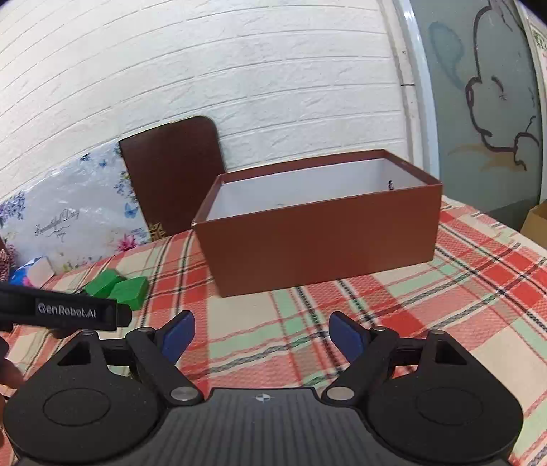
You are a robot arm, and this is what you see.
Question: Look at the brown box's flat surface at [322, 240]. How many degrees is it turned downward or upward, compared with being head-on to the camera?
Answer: 33 degrees downward.

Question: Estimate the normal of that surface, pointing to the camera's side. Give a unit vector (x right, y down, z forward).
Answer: [0.03, 0.51, -0.86]

